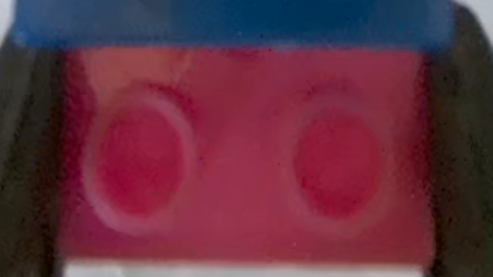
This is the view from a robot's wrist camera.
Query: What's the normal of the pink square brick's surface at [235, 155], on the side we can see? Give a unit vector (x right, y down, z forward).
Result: x=-0.02, y=0.41, z=-0.91
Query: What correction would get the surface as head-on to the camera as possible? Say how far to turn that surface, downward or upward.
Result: Turn it 25 deg up.
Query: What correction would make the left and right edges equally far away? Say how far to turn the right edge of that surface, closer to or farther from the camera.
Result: Turn it 2 deg farther from the camera.
